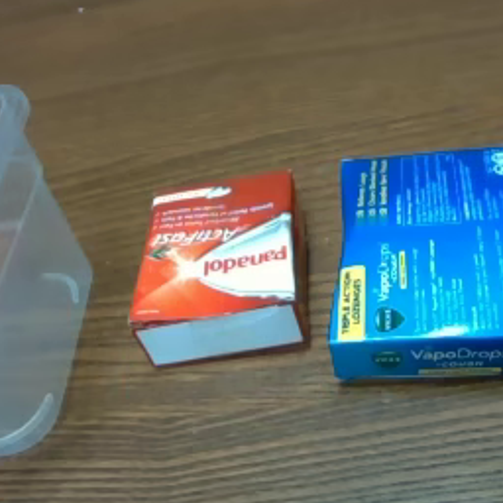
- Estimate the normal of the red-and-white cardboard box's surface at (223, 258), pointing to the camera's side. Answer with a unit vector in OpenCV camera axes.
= x=-0.24, y=-0.70, z=-0.68
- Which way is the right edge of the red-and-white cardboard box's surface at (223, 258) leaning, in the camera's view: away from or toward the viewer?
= toward
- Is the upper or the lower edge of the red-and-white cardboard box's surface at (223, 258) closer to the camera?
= lower
